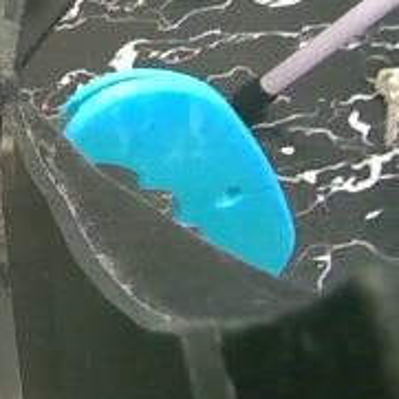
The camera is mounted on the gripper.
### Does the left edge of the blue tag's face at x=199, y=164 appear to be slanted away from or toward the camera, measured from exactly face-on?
toward

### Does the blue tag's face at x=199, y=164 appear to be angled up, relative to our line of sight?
no

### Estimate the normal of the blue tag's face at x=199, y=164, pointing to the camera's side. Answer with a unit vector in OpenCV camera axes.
x=0.26, y=0.46, z=-0.85

